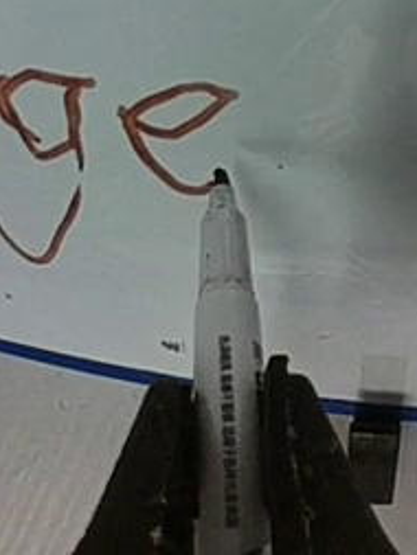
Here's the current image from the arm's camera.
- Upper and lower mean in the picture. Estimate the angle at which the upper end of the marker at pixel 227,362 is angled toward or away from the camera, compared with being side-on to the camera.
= away from the camera by 47 degrees
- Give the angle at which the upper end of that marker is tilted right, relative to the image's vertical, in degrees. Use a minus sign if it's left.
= -1
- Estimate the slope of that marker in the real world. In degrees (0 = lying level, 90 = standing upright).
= 36 degrees
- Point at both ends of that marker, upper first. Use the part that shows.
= 225,169 and 229,554
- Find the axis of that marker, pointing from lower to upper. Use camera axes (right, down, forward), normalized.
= [0.01, -0.64, 0.77]
